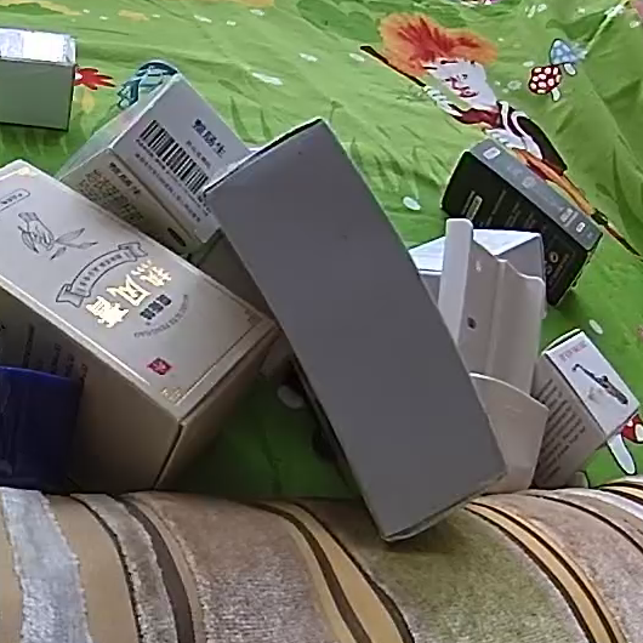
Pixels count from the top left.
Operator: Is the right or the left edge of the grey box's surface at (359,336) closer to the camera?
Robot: Left
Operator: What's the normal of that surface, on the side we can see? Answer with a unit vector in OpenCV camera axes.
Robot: [0.09, -0.05, -0.99]
